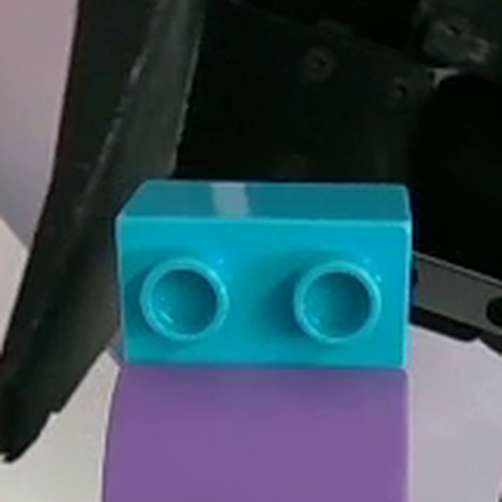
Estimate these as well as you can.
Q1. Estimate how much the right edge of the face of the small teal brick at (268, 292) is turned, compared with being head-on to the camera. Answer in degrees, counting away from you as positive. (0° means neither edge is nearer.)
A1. -4

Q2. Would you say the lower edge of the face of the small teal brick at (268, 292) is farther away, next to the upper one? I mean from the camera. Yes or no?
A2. Yes

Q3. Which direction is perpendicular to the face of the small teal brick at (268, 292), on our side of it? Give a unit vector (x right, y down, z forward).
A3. x=-0.08, y=0.25, z=-0.97

